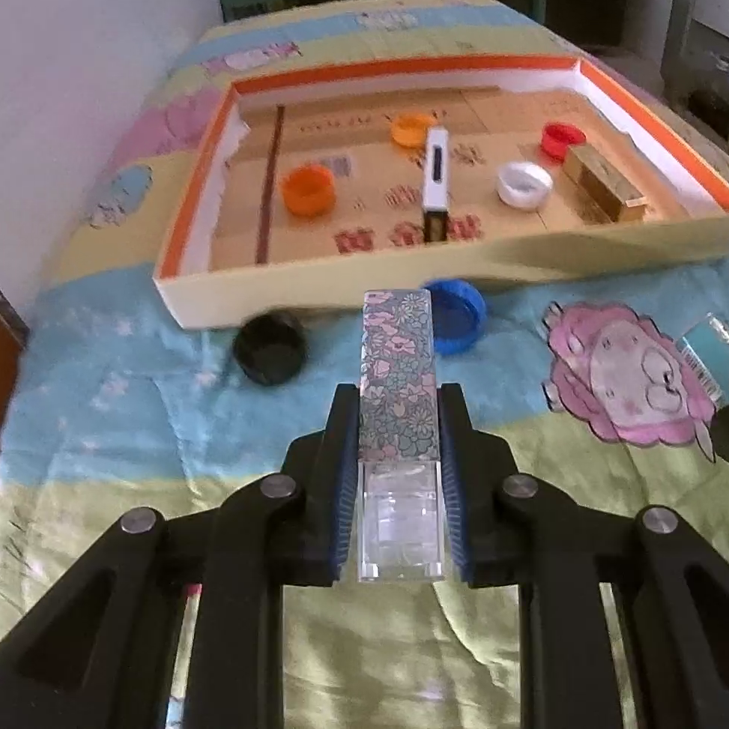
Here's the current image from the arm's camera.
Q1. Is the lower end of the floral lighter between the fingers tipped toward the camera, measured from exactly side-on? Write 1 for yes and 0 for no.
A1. 1

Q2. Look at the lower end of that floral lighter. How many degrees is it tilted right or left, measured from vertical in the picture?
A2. 1 degree right.

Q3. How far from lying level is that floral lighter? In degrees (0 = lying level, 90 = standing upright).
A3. 11 degrees.

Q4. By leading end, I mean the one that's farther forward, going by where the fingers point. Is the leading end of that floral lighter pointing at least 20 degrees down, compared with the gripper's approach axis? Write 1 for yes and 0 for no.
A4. 0

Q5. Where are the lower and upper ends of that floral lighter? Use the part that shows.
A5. (401, 581) and (396, 288)

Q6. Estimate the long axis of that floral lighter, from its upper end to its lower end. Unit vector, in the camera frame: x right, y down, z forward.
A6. x=-0.02, y=0.92, z=-0.38

